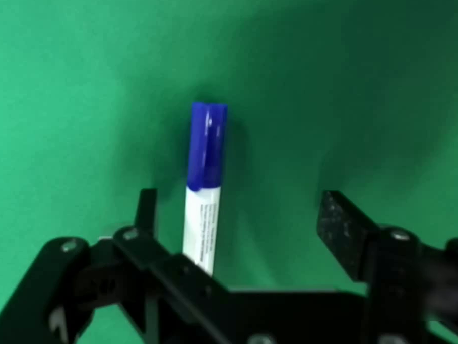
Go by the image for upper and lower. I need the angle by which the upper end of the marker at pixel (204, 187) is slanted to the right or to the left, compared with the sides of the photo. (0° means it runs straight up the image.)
to the right by 4 degrees
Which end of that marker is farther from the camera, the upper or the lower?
the lower end
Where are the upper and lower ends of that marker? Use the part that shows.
(209, 102) and (198, 274)
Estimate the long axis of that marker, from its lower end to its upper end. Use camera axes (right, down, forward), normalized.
(0.08, -0.94, -0.33)
